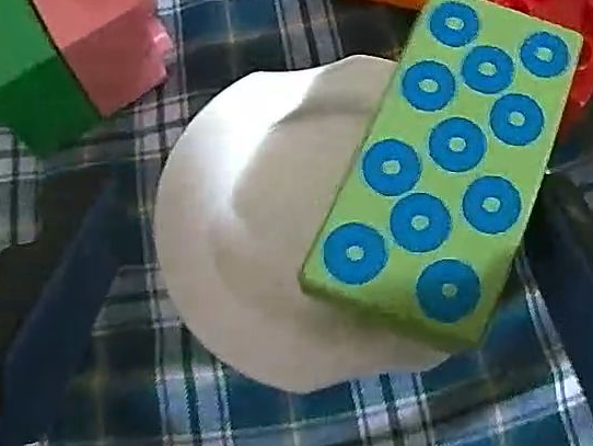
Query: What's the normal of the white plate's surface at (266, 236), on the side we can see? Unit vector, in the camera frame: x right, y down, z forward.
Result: [-0.12, -0.27, -0.95]
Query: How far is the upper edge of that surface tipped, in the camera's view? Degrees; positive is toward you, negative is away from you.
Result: -15
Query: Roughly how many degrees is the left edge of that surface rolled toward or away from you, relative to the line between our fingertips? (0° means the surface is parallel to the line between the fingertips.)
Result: 6° away
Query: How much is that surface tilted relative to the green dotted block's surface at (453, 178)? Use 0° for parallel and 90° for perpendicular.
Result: 2°
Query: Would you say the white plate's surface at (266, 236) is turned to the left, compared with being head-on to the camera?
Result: yes
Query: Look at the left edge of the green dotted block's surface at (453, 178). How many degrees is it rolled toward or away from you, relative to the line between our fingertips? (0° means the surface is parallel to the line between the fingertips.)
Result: 4° away
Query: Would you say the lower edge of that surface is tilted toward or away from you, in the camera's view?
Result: toward
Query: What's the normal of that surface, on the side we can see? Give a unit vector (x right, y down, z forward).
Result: [-0.08, -0.27, -0.96]
